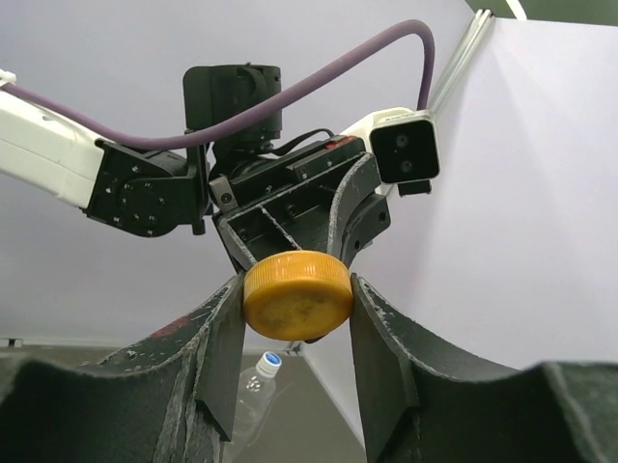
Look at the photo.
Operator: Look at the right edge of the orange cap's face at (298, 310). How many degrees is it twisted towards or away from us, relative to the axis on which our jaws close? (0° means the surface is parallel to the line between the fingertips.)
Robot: away by 4 degrees
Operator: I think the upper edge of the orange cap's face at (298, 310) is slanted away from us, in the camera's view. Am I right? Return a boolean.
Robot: false
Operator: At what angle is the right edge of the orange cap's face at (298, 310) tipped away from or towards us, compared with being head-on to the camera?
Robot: away by 6 degrees
